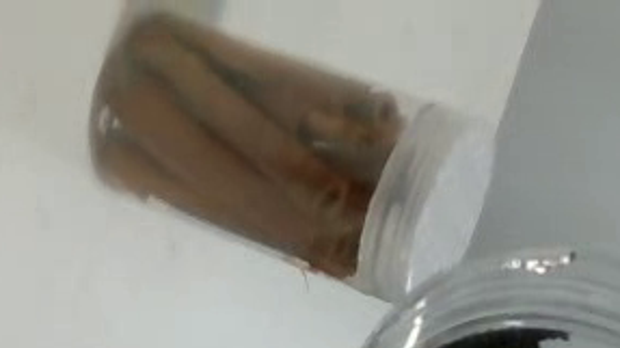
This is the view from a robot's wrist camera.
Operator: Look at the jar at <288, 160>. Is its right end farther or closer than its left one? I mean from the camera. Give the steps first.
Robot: Ends: right <470, 238>; left <99, 77>
Axis, left to right (right, down, forward): x=0.85, y=0.35, z=-0.40
Result: Closer
